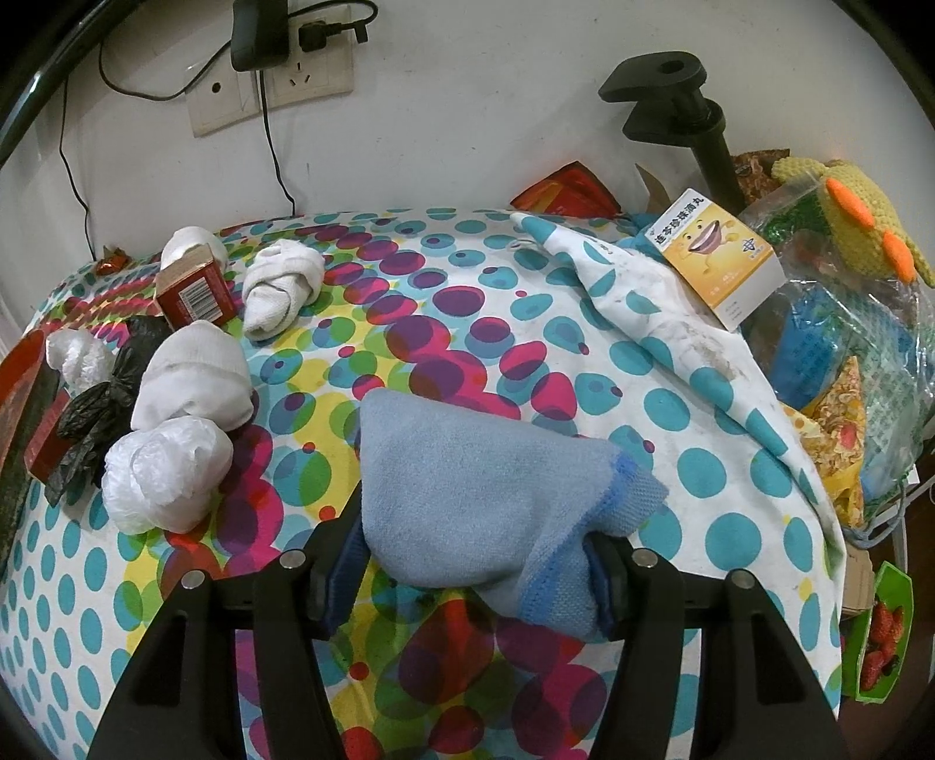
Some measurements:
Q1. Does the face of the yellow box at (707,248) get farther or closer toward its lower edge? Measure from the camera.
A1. Closer

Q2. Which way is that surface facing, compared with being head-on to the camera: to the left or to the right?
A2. To the left

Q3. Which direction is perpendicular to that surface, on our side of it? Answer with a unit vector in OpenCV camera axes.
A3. (-0.84, -0.34, -0.43)

